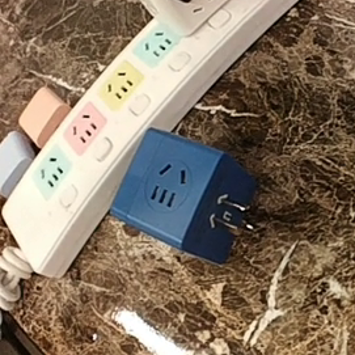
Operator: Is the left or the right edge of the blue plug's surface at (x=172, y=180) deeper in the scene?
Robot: Left
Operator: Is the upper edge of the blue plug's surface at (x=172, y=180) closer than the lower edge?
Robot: No
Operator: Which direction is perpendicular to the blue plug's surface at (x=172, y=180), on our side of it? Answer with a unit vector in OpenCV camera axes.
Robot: (-0.48, -0.32, -0.81)
